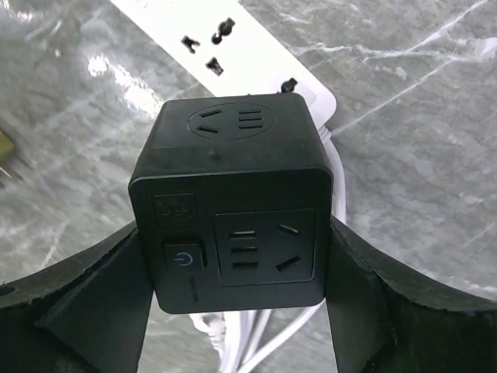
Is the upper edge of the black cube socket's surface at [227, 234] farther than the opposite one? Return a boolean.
false
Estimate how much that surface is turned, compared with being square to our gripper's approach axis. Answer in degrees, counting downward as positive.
-21
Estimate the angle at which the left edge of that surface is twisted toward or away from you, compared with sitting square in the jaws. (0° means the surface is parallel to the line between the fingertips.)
toward me by 2 degrees
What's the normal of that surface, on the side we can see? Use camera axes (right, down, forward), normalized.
x=0.01, y=0.52, z=-0.85
